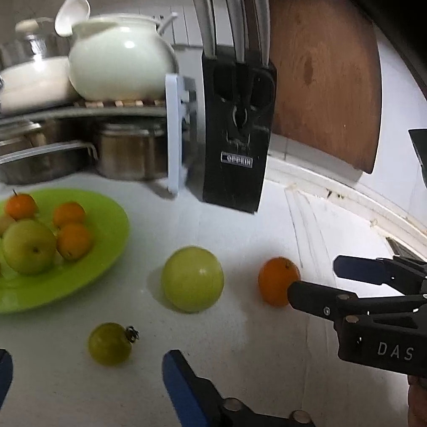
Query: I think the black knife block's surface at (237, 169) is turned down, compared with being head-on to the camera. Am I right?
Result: Yes
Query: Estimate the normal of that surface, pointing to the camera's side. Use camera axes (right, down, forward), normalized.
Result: [-0.09, 0.31, -0.95]
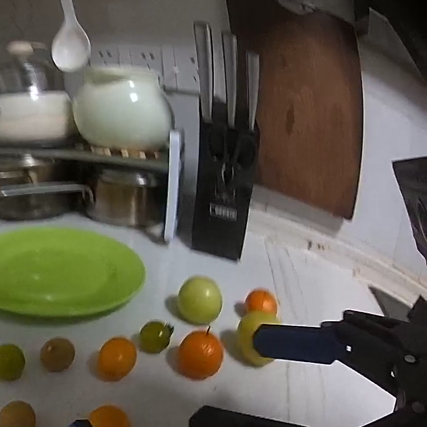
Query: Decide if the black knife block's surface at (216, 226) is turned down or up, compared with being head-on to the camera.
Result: Down
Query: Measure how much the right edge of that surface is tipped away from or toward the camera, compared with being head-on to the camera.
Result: Away by 1°
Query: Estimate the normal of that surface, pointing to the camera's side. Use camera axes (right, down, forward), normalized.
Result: [0.02, 0.12, -0.99]
